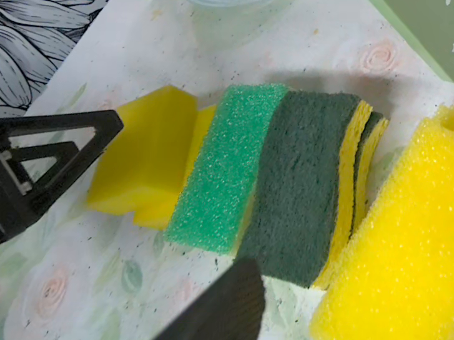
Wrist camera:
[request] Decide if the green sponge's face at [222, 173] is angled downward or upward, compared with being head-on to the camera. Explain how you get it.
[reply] Normal (right, down, forward): [-0.74, -0.31, -0.60]
Result: Upward.
